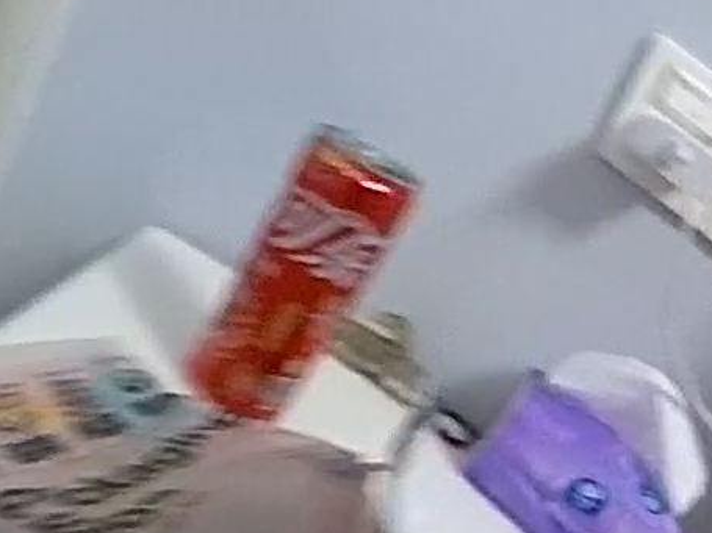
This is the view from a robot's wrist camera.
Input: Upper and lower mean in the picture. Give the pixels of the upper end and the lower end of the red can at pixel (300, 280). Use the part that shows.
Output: (376, 152) and (219, 407)
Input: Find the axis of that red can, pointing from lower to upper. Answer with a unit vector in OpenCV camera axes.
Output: (0.53, -0.80, -0.27)
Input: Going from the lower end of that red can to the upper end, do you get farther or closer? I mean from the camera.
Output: closer
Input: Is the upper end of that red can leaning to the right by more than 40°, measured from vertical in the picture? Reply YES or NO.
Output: NO
